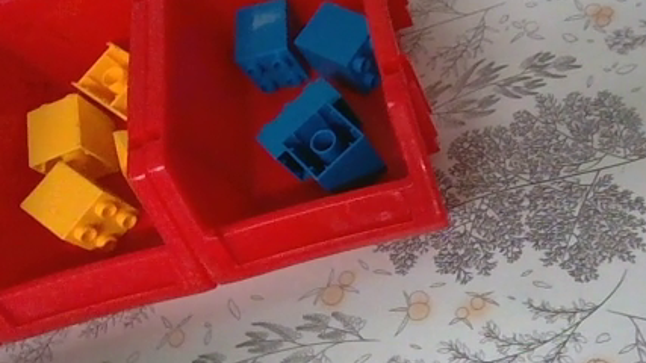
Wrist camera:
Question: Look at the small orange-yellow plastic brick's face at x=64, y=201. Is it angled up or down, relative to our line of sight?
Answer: up

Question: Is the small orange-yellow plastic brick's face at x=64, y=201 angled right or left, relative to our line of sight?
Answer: left

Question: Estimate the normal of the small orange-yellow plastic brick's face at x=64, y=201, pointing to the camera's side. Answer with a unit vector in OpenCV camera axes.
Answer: [-0.36, -0.39, -0.85]

